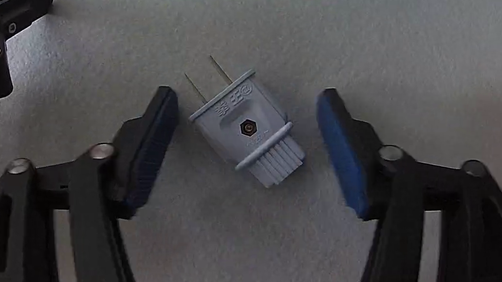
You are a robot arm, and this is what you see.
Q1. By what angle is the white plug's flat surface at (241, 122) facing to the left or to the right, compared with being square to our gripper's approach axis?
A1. 5° to the left

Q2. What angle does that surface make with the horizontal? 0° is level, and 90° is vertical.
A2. 12°

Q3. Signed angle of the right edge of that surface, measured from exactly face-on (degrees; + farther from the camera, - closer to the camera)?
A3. -5

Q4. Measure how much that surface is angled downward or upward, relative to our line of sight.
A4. 7° downward

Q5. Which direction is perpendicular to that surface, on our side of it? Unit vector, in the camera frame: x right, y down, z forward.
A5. [-0.06, 0.18, -0.98]

